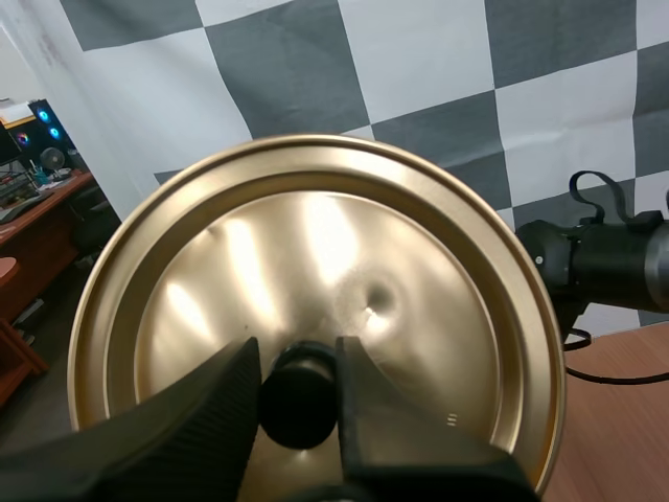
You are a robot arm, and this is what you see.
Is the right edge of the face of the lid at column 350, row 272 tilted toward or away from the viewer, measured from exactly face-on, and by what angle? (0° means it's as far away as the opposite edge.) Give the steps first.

Normal (right, down, forward): [-0.06, -0.04, -1.00]
Result: 1° toward the viewer.

